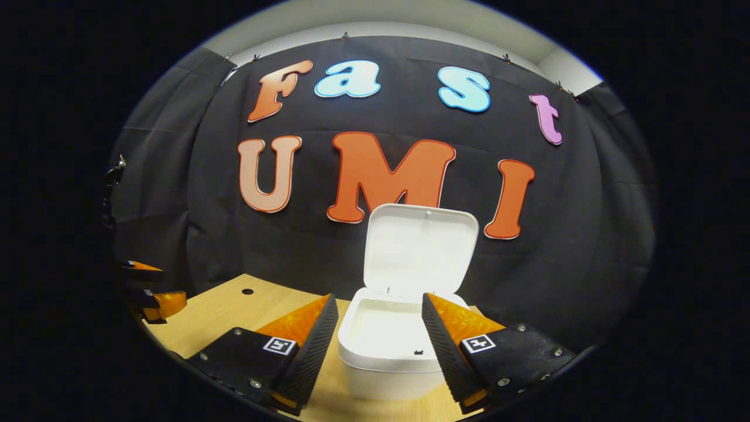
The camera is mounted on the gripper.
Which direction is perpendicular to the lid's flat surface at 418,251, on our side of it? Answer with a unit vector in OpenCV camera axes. (-0.15, 0.11, -0.98)
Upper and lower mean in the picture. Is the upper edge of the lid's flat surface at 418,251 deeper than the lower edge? nope
